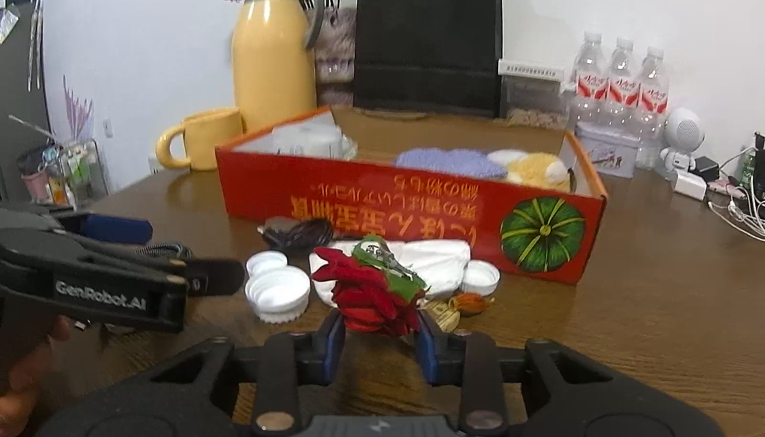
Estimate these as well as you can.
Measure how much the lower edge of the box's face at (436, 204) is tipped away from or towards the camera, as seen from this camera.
Away by 26°.
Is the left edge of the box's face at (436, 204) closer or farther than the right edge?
Farther.
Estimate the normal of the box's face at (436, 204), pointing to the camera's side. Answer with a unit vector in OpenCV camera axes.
(-0.37, 0.45, -0.81)
